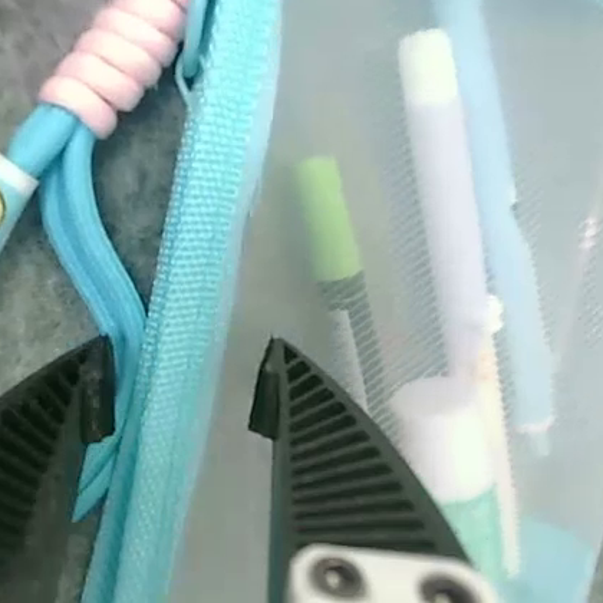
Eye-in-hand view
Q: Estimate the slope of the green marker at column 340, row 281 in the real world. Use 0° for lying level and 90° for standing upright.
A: 3°
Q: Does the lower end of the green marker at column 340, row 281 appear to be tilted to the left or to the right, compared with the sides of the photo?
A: right
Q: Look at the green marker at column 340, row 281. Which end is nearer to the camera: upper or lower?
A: upper
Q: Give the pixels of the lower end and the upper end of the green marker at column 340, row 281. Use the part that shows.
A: column 371, row 410 and column 311, row 157
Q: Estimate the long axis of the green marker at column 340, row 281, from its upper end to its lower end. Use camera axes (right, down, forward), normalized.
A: [0.22, 0.94, 0.27]
